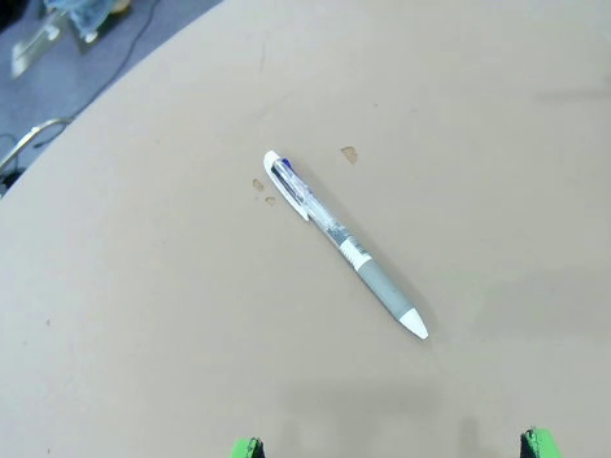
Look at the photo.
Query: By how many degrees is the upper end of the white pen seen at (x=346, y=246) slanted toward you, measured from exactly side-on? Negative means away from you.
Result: -23
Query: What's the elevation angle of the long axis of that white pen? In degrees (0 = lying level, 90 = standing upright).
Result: 2 deg.
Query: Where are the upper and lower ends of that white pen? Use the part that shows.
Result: (x=263, y=156) and (x=428, y=336)
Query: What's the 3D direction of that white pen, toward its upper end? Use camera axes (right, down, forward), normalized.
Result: [-0.60, -0.67, 0.44]
